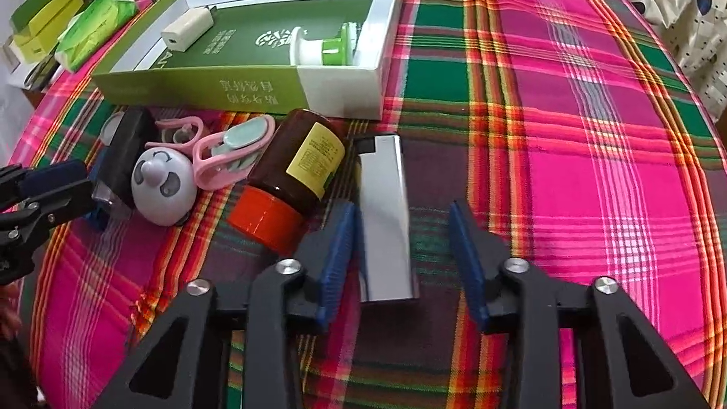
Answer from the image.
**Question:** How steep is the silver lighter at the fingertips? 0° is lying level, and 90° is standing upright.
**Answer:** 3 degrees.

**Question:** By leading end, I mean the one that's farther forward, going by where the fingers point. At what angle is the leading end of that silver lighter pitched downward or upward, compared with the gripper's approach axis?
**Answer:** 40 degrees up.

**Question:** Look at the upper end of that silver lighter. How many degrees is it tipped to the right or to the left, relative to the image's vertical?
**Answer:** 3 degrees left.

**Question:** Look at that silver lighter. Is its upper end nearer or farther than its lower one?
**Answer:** Farther.

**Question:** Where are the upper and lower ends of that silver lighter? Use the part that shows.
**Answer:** column 379, row 134 and column 389, row 301

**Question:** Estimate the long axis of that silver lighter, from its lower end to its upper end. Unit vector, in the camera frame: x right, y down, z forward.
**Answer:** x=-0.02, y=-0.93, z=0.36

